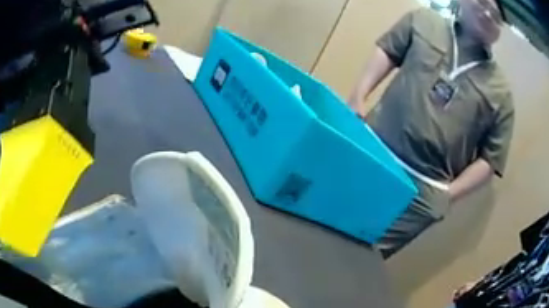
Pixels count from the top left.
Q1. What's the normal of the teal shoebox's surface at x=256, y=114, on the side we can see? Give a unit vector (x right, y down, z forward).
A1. x=-0.73, y=-0.28, z=-0.62

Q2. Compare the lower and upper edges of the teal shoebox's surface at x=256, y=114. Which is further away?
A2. Upper.

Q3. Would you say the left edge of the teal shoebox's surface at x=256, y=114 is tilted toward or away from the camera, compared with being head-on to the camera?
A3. Away.

